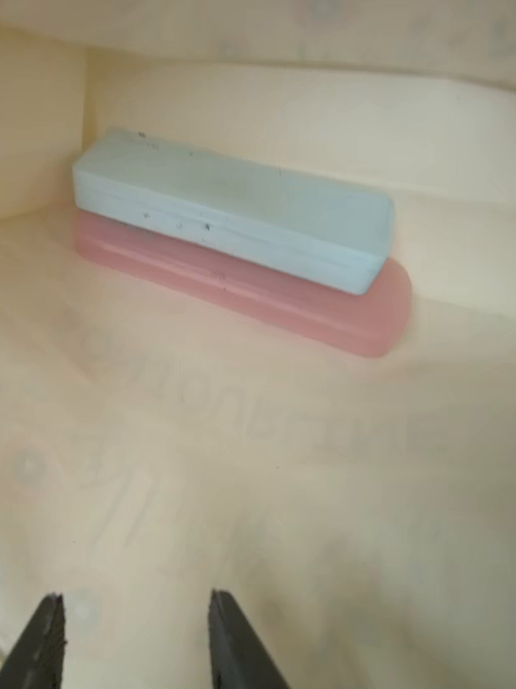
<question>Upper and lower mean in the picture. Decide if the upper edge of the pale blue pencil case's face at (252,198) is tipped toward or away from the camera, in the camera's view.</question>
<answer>away from the camera</answer>
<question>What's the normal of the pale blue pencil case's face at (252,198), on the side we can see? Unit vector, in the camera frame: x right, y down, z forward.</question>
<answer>[0.18, -0.63, -0.76]</answer>
